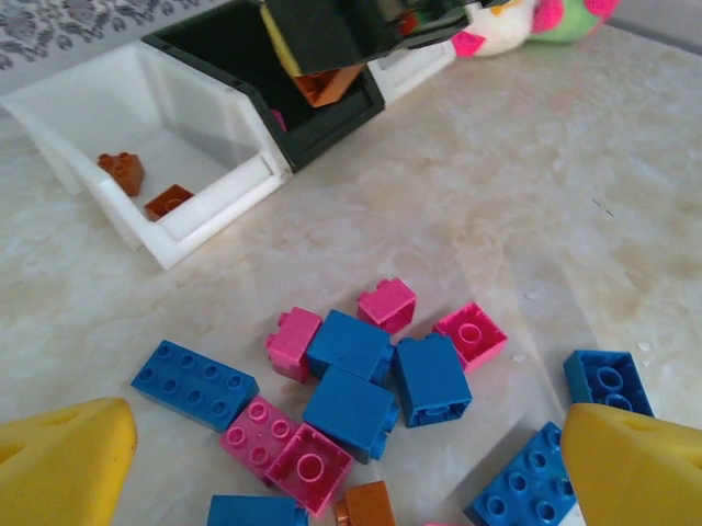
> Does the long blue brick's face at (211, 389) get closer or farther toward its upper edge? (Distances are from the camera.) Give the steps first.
Normal (right, down, forward): [-0.01, -0.60, -0.80]
Result: Farther
